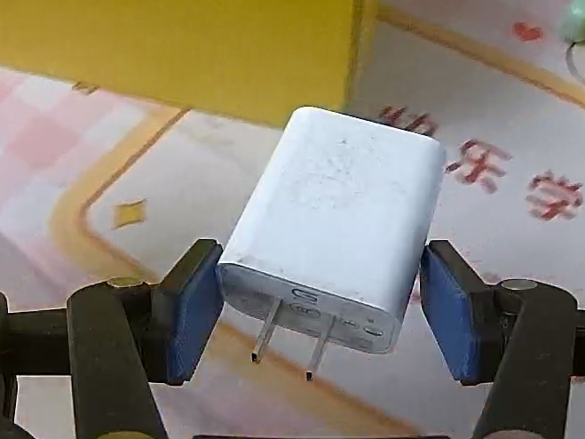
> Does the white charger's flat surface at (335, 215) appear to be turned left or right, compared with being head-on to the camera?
right
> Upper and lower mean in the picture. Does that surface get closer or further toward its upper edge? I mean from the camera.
further
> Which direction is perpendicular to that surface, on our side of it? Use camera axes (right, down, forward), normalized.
[0.07, -0.61, -0.79]
